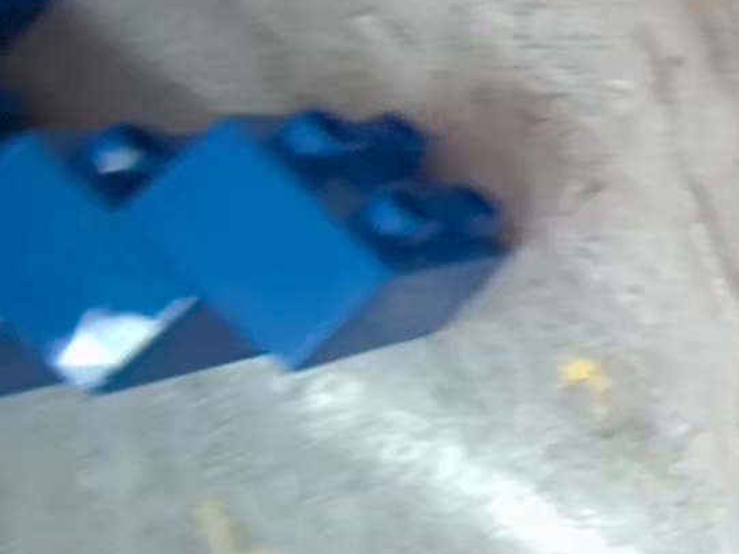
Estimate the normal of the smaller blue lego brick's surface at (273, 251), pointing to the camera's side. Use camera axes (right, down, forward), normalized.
(-0.54, 0.07, -0.84)
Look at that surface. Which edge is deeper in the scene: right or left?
The left edge.
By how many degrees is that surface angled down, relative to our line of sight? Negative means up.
3
